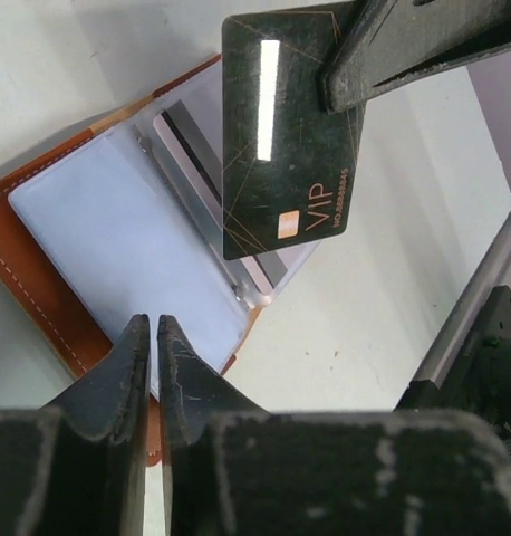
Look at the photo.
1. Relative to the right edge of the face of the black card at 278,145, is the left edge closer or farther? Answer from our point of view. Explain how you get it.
Normal (right, down, forward): (0.43, 0.50, -0.75)
Result: Closer
